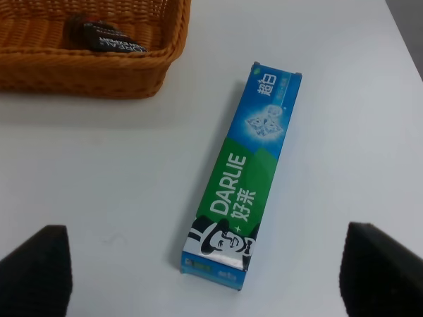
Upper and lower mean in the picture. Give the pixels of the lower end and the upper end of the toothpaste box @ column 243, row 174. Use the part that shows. column 206, row 281 and column 280, row 68
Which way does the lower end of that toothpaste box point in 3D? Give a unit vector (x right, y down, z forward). x=-0.32, y=0.77, z=-0.55
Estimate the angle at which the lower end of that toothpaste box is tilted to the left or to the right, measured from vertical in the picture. 19° to the left
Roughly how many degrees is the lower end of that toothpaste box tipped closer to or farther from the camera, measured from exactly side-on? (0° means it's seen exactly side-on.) 35° closer to the camera
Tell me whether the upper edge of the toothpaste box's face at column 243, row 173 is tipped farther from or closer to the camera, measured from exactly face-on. Farther from the camera
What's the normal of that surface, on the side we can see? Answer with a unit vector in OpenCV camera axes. x=0.02, y=-0.57, z=-0.82
